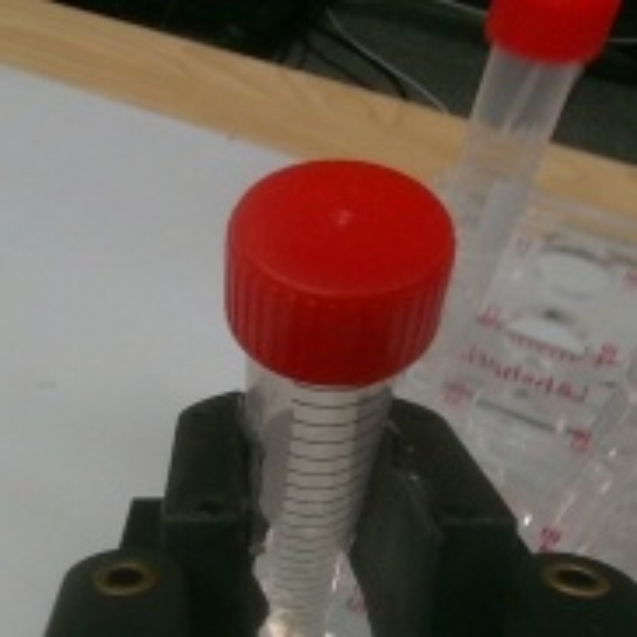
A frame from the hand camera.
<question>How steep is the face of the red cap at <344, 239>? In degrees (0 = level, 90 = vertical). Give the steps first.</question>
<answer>Normal (right, down, forward): [0.10, -0.68, -0.73]
Up: [0.08, -0.70, -0.71]
Result: 2 degrees</answer>
